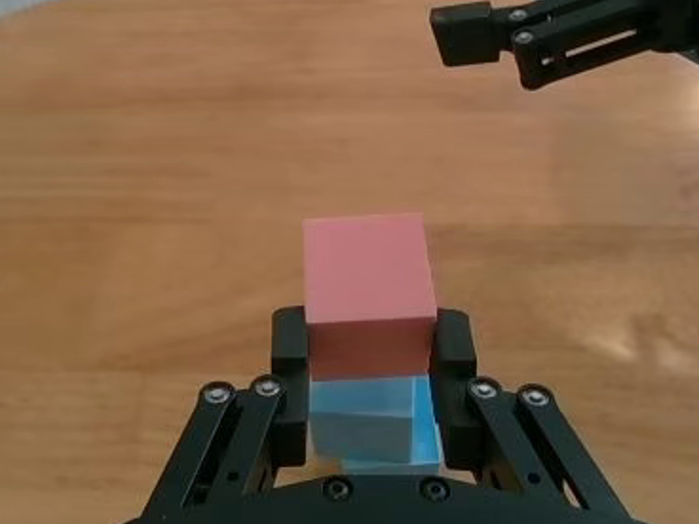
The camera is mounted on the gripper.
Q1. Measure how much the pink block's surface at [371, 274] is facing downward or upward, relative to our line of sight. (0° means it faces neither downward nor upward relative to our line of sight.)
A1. 35° up

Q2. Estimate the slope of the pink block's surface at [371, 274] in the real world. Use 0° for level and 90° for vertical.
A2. 2°

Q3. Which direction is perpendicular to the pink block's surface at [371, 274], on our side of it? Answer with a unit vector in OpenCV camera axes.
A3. [-0.03, -0.58, -0.81]

